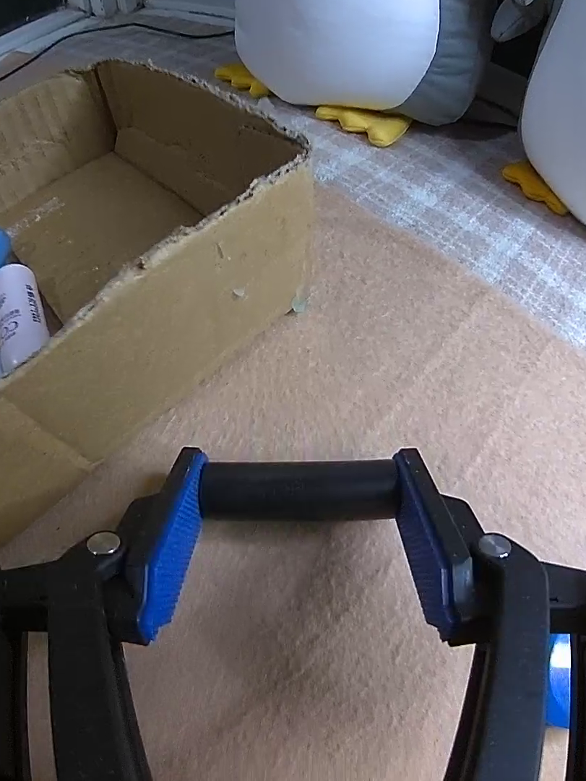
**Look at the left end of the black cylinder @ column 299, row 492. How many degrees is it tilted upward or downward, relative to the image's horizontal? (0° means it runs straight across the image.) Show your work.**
Ends: left column 199, row 493; right column 398, row 487
Result: 2° downward

